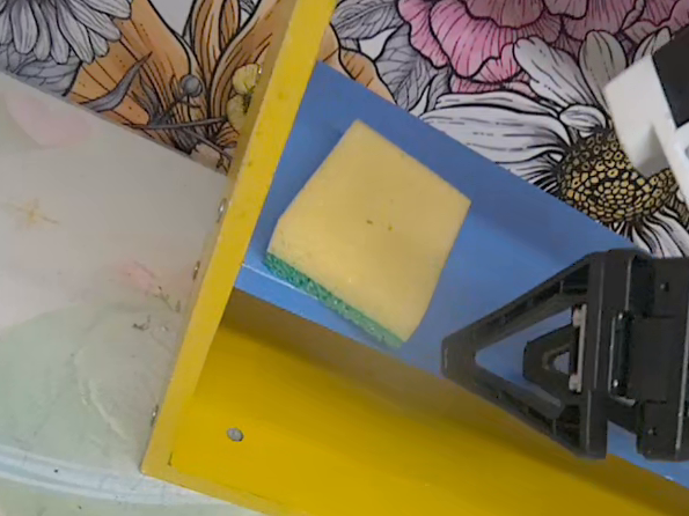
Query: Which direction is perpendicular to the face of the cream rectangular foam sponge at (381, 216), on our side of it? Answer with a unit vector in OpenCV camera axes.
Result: x=0.43, y=-0.72, z=-0.55
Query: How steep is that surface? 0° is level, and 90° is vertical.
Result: 2°
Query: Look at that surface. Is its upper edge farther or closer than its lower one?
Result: Farther
